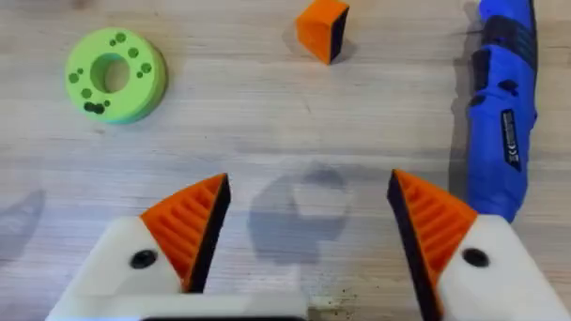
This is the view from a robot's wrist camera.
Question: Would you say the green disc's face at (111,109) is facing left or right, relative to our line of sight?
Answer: Left

